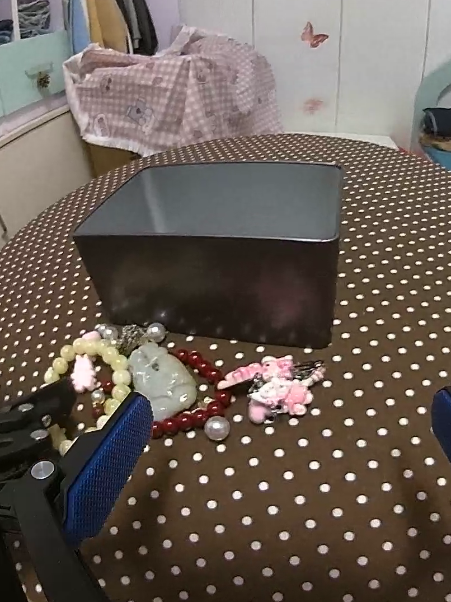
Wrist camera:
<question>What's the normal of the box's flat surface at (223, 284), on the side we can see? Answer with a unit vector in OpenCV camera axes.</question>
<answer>x=-0.28, y=0.67, z=-0.69</answer>
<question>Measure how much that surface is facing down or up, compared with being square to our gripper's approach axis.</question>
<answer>down by 28 degrees</answer>
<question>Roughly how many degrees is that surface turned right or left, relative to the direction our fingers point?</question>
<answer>left by 10 degrees</answer>
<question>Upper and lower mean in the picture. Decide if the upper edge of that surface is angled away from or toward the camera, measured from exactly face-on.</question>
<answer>toward</answer>
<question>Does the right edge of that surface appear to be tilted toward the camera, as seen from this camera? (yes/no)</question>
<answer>yes</answer>
